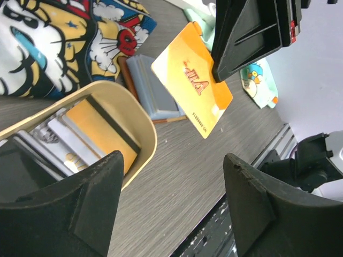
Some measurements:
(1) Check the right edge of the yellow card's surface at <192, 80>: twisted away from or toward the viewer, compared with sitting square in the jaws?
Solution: Away.
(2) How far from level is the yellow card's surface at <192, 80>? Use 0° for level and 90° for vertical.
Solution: 28°.
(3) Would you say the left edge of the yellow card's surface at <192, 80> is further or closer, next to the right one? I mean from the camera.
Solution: Closer.
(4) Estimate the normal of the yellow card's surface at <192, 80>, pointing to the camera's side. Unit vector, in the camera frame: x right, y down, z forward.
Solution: (0.61, 0.15, -0.78)
